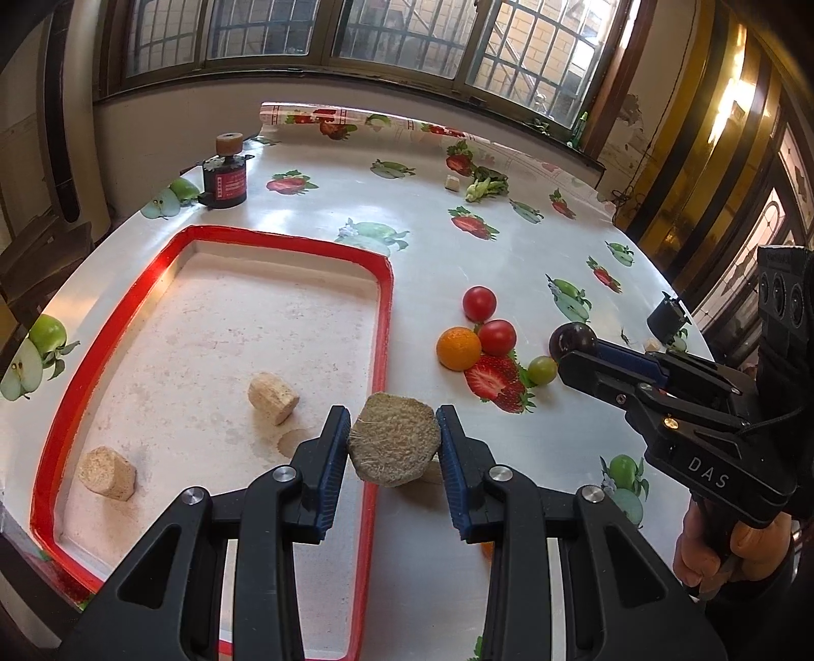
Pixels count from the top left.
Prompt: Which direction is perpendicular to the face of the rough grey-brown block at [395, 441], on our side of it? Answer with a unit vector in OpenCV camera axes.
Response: [0.27, -0.55, -0.79]

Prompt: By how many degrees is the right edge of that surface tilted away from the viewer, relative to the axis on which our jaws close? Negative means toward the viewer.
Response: 12

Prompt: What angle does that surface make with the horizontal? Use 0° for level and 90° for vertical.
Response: 7°.

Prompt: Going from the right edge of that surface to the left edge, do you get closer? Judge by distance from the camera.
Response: Yes.

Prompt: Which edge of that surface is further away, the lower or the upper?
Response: The upper edge.

